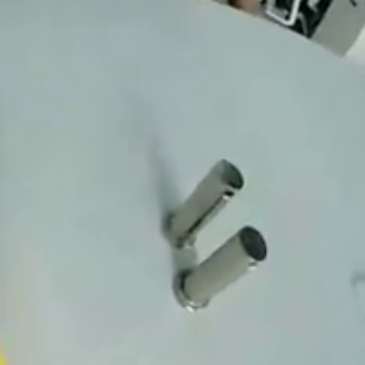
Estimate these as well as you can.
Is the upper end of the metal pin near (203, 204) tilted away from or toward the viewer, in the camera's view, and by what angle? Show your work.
Ends: upper (234, 167); lower (169, 240)
Axis, lower to upper (right, down, forward): (0.48, -0.59, -0.65)
Result: 41 deg toward
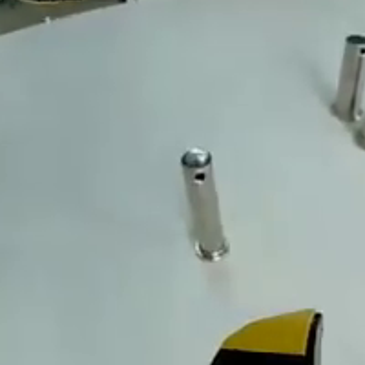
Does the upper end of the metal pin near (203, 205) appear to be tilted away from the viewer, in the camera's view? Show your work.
Ends: upper (195, 149); lower (213, 260)
Axis, lower to upper (right, down, forward): (-0.13, -0.72, -0.68)
Result: no
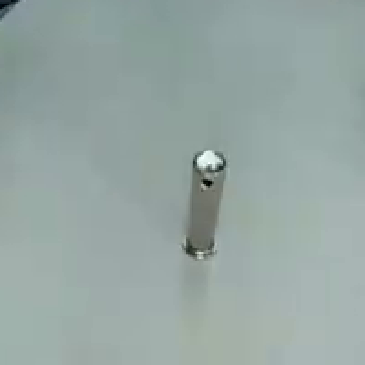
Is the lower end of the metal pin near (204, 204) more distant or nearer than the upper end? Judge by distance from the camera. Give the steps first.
Ends: lower (198, 258); upper (211, 151)
Axis, upper to lower (right, down, forward): (-0.03, 0.66, 0.75)
Result: more distant
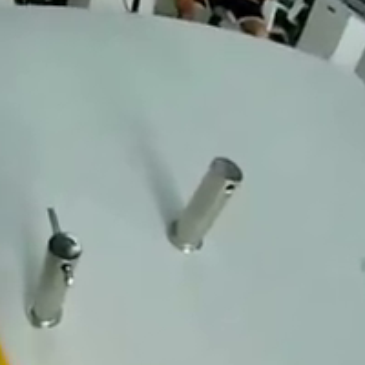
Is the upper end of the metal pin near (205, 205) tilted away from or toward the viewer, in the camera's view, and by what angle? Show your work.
Ends: upper (230, 162); lower (177, 248)
Axis, lower to upper (right, down, forward): (0.39, -0.70, -0.59)
Result: 38 deg toward
